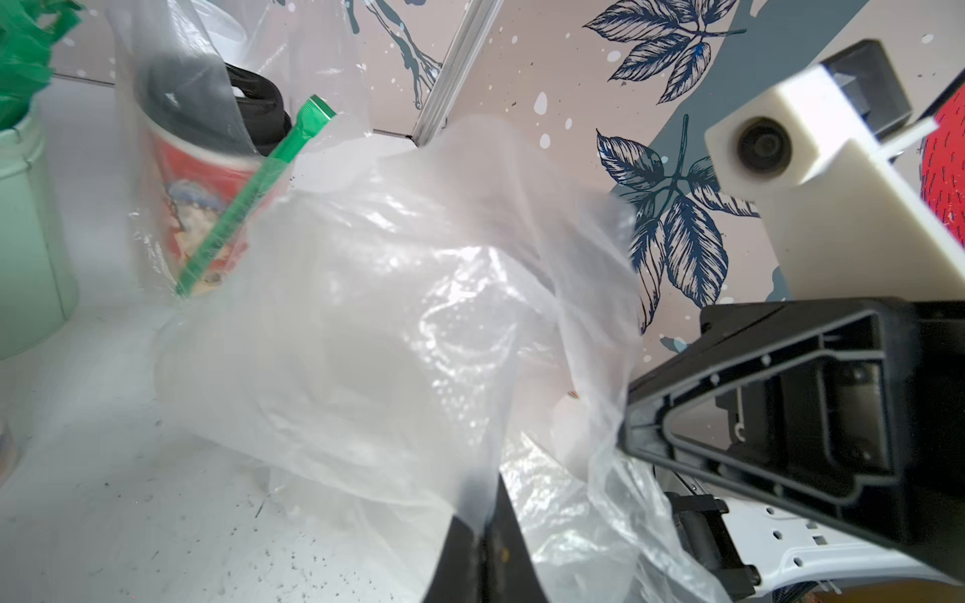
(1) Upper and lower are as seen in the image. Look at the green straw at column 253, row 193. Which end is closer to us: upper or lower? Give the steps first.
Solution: Ends: upper column 324, row 101; lower column 175, row 294
Axis, lower to upper (right, down, forward): (0.78, -0.45, -0.44)
Result: the upper end
